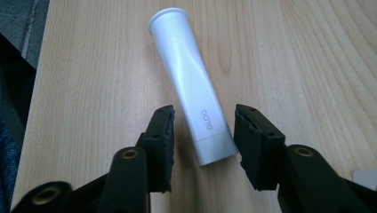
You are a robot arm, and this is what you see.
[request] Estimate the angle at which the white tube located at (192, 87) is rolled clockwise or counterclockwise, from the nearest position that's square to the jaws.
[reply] CCW by 24 degrees
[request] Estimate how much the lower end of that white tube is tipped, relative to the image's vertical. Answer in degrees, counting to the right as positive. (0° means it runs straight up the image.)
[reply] 22
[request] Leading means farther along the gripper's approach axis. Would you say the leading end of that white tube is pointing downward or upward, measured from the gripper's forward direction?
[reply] Up
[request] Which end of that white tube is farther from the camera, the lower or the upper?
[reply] Upper
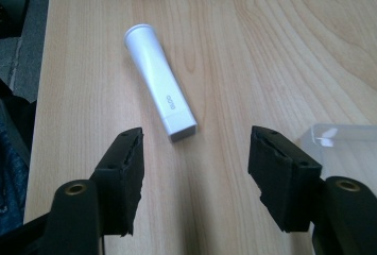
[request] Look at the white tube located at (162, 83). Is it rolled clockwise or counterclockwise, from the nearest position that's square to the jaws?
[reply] CCW
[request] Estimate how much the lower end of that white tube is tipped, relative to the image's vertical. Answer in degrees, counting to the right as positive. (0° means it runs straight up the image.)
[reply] 25
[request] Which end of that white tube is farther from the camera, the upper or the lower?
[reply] Upper
